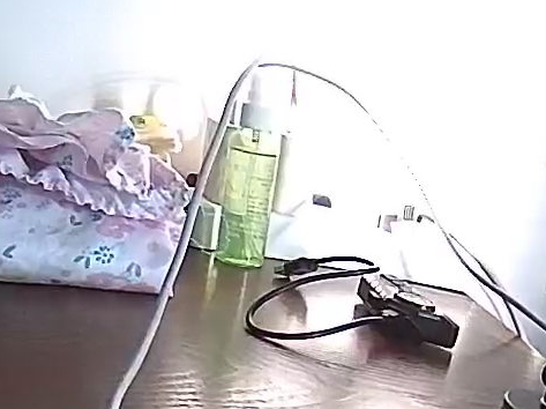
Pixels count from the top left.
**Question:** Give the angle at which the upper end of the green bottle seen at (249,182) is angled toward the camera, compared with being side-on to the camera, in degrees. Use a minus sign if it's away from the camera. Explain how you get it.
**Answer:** Ends: upper (260,98); lower (236,266)
Axis, lower to upper (right, down, forward): (0.17, -0.98, 0.03)
Result: -3

